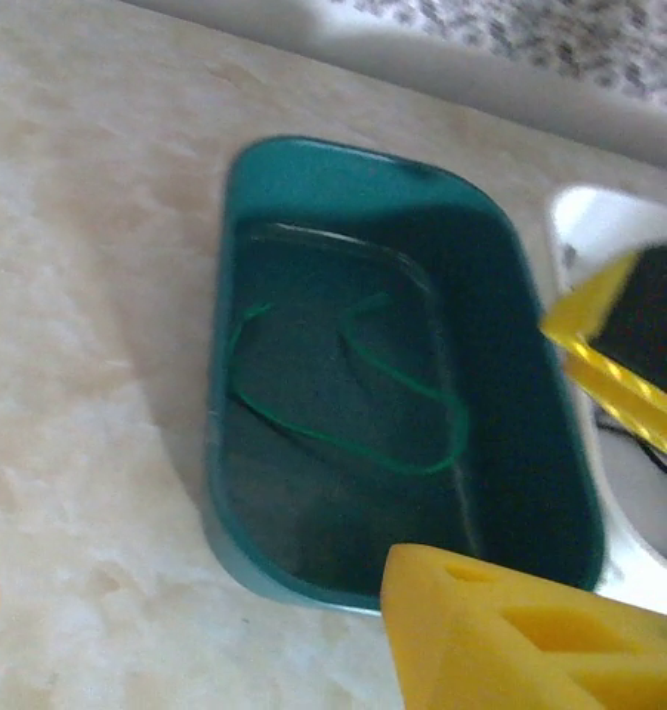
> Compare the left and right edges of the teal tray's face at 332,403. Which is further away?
Right.
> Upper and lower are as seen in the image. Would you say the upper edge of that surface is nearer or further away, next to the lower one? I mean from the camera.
Further away.
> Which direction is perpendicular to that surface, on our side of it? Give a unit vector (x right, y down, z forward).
[0.38, -0.50, -0.78]
